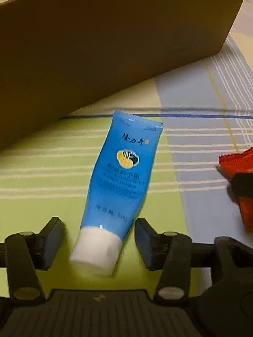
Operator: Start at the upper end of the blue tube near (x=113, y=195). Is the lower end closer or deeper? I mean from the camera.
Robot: closer
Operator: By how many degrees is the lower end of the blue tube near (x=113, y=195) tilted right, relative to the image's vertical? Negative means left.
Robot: -17
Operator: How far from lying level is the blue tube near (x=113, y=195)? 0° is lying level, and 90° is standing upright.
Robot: 0°
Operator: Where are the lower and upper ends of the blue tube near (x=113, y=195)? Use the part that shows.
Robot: (x=88, y=274) and (x=136, y=115)
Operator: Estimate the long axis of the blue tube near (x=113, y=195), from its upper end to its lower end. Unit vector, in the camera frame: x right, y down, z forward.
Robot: (-0.25, 0.86, -0.45)
